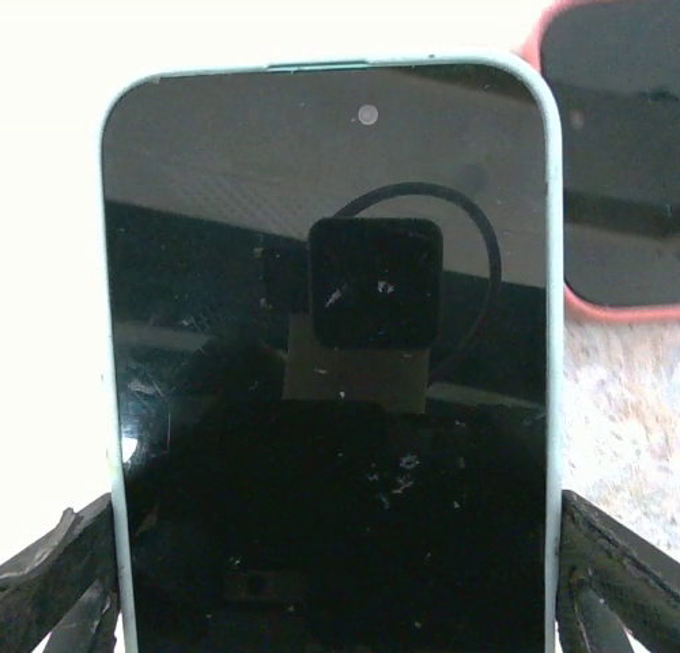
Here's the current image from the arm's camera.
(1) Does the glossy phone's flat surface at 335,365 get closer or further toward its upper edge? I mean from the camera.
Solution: Closer
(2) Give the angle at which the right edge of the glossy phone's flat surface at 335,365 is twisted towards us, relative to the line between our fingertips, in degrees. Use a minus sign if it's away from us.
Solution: 2
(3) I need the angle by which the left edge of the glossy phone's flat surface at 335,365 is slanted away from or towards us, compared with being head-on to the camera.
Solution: Away by 2 degrees
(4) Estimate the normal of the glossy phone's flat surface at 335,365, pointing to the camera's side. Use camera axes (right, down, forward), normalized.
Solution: [-0.03, 0.07, -1.00]
